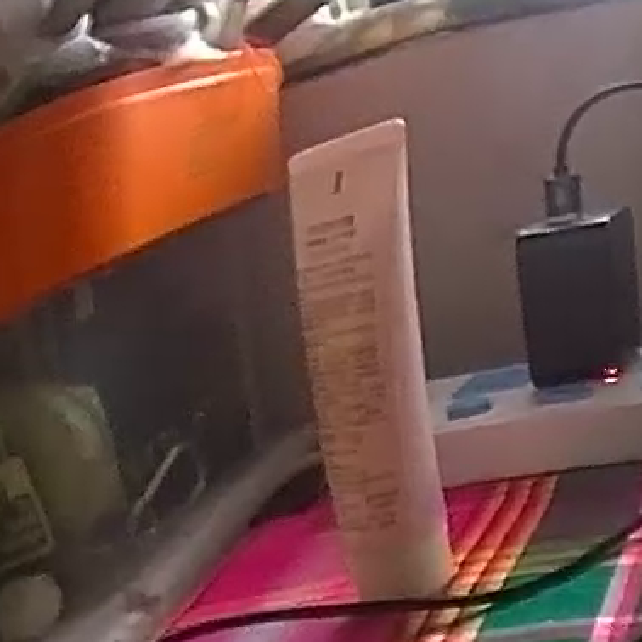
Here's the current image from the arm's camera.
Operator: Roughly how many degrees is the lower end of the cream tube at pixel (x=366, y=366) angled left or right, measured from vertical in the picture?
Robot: 6 degrees right
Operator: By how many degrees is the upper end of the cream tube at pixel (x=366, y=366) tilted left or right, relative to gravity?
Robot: 4 degrees right
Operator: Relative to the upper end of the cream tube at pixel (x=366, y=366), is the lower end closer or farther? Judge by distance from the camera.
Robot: farther
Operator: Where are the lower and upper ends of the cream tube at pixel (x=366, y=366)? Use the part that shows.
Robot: (x=403, y=604) and (x=355, y=128)
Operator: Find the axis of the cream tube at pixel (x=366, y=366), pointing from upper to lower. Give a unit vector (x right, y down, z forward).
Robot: [0.19, 0.98, 0.09]
